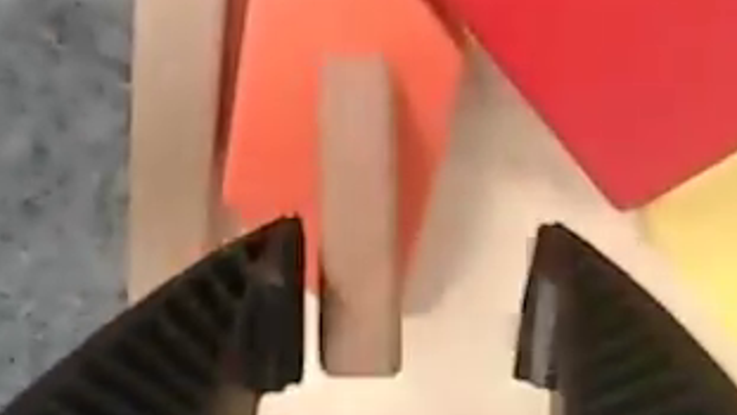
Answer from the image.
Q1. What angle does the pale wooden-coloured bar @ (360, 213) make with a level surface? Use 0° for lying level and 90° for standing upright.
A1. 22 degrees

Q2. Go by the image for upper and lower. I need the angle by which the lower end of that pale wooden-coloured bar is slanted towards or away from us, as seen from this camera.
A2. away from us by 15 degrees

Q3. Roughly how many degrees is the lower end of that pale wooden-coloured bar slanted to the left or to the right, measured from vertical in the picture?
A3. to the right by 1 degree

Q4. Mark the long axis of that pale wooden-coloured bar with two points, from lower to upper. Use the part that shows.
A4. (362, 376) and (358, 56)

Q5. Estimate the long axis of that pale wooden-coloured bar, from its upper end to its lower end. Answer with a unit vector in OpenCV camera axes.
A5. x=0.02, y=0.97, z=0.25

